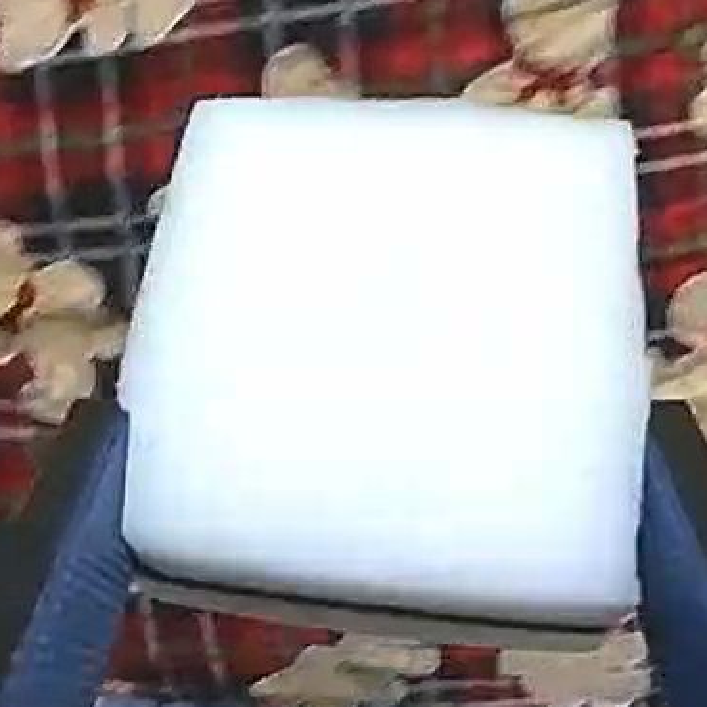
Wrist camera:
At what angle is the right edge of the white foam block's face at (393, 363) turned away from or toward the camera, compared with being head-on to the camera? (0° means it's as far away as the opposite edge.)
5 degrees toward
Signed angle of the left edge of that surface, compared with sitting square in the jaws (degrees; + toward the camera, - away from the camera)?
-6
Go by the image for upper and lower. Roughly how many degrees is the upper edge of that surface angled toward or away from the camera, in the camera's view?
25 degrees away
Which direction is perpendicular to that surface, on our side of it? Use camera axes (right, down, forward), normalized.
x=-0.11, y=-0.44, z=-0.89
